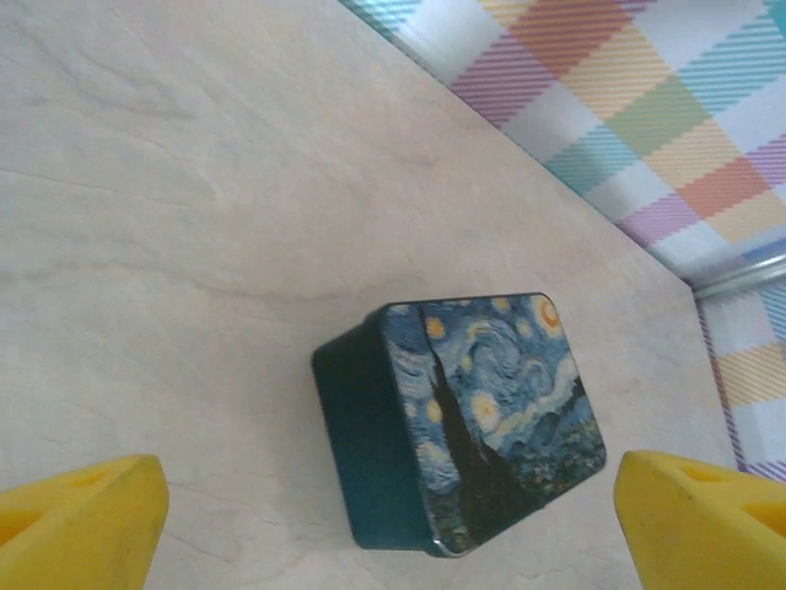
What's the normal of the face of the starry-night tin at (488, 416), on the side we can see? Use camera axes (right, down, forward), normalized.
x=0.61, y=-0.36, z=-0.70
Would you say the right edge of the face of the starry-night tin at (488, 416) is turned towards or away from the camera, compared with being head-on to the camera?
away
